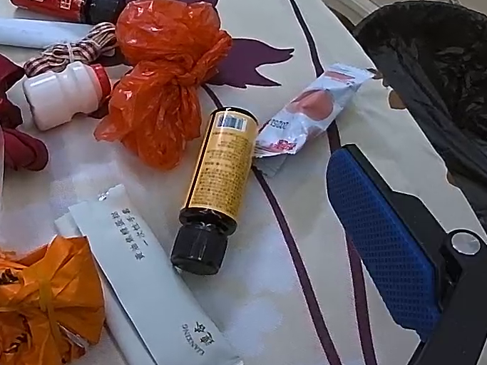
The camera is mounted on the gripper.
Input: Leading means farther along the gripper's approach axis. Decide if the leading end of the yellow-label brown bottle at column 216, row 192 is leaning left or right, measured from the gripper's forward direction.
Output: Right.
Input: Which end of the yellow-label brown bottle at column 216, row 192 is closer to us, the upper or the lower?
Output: Lower.
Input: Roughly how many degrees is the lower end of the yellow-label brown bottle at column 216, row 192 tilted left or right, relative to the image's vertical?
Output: Left by 16°.
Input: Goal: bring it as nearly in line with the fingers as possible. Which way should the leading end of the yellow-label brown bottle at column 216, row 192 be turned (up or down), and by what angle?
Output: Turn it down by 32°.
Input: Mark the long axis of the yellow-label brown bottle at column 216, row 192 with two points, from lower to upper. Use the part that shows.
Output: column 191, row 274 and column 239, row 109
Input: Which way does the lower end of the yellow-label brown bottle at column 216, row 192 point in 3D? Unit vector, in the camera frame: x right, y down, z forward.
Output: (-0.21, 0.88, -0.42)
